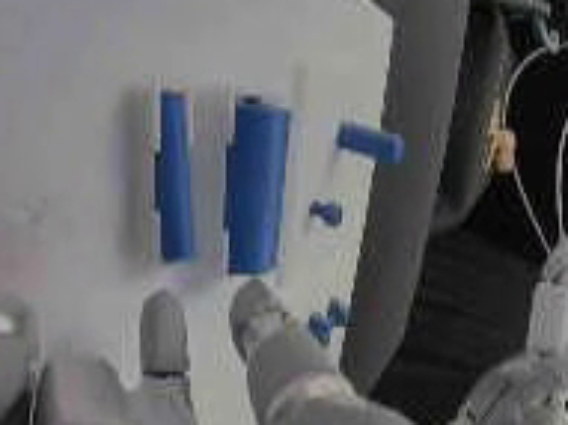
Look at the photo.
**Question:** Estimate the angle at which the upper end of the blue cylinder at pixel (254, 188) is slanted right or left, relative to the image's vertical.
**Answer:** 5° right

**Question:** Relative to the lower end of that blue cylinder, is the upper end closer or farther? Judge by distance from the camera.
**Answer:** closer

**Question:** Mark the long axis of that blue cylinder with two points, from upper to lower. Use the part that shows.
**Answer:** (262, 99) and (246, 274)

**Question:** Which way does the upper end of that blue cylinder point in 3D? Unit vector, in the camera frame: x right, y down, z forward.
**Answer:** x=0.14, y=-0.96, z=-0.24

